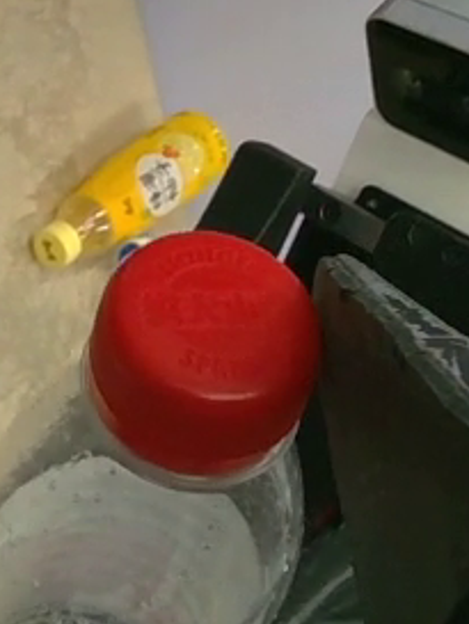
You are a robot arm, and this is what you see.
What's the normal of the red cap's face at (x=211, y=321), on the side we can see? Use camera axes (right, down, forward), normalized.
(0.26, -0.52, -0.81)
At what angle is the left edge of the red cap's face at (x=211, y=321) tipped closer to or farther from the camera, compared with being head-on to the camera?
Closer to the camera by 16°.
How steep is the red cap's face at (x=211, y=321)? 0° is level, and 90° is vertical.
48°.
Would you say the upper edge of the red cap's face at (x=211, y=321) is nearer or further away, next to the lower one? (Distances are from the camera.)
Further away.
